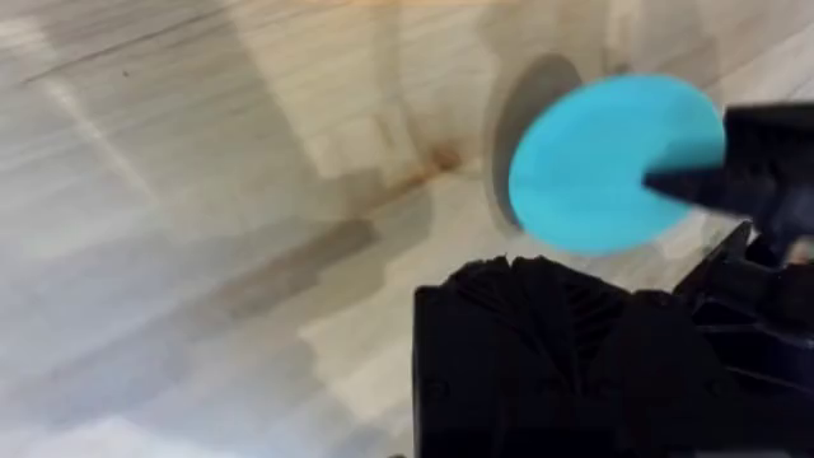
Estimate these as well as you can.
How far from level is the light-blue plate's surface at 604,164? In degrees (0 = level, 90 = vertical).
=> 39°
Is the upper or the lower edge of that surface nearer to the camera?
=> upper
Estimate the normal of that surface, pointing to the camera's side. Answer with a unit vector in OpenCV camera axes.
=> [0.02, 0.63, -0.78]
